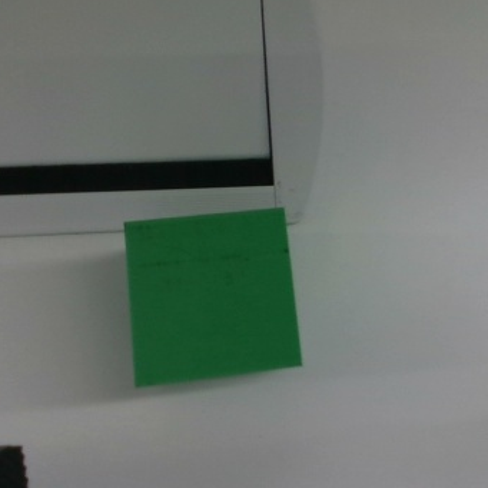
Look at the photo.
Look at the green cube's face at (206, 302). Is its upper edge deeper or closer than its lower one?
Deeper.
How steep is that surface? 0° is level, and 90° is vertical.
10°.
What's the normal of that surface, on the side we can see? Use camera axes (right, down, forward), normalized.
x=0.02, y=-0.24, z=-0.97
